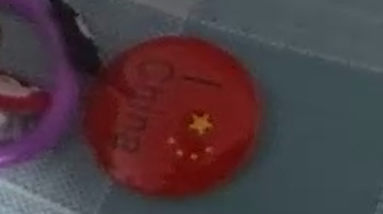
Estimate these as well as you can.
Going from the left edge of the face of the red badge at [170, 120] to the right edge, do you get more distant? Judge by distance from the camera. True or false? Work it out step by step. Normal (right, down, forward): x=-0.20, y=-0.16, z=-0.96
Result: false
